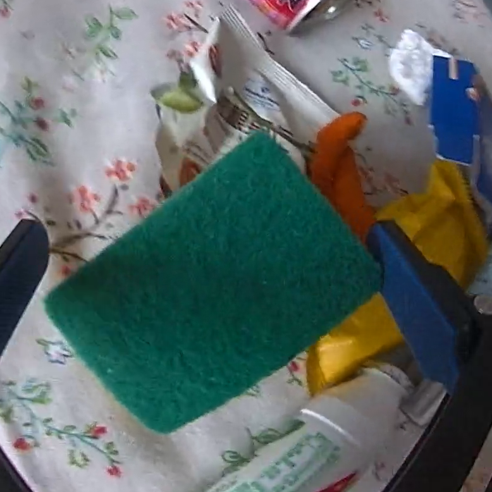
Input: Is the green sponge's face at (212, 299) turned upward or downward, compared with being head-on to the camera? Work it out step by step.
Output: Normal (right, down, forward): x=-0.01, y=0.18, z=-0.98
Result: Down.
